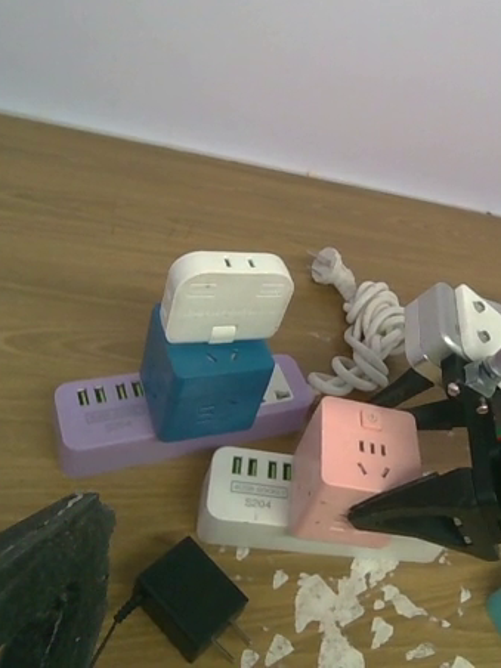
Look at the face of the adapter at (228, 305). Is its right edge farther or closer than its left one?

Farther.

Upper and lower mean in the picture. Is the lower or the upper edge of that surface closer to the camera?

Upper.

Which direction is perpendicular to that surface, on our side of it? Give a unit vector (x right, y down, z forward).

x=0.27, y=0.73, z=-0.63

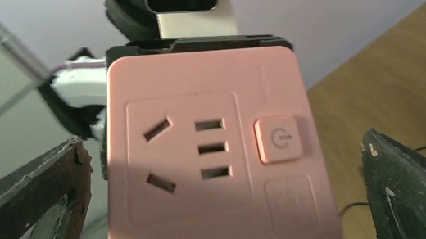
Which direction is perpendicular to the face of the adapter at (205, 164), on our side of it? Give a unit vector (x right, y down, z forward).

x=0.13, y=-0.22, z=-0.97

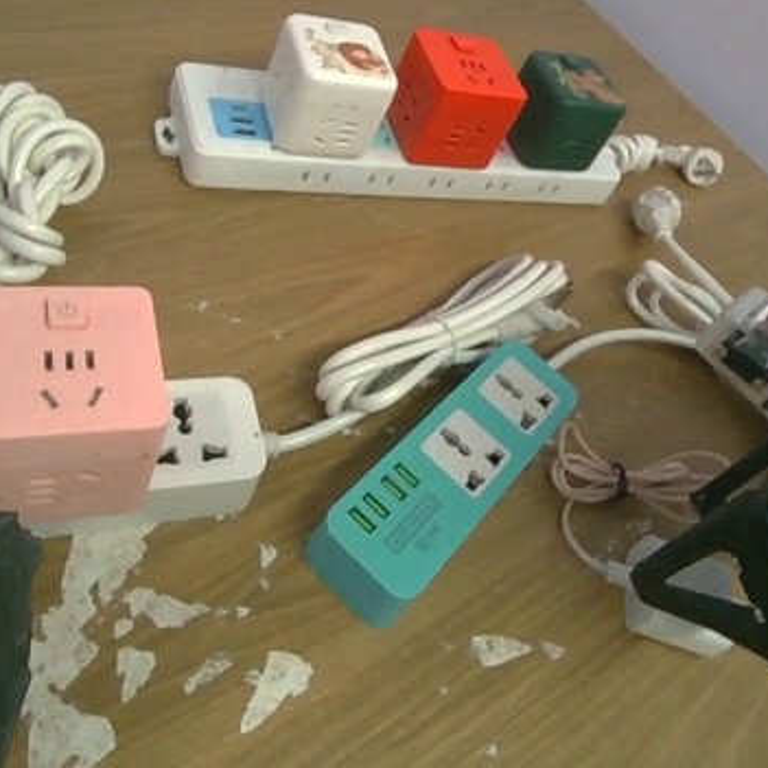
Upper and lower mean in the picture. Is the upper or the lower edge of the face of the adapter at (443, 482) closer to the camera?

Lower.

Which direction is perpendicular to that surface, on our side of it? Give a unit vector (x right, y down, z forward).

x=0.33, y=-0.55, z=-0.76

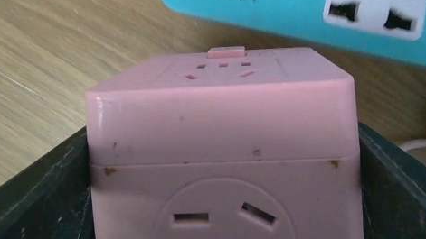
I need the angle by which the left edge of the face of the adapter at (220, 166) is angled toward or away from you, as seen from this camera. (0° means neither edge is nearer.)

4° away.

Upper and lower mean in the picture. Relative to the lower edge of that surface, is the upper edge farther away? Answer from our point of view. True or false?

False.

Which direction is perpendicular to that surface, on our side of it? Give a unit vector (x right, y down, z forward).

x=-0.09, y=0.28, z=-0.96

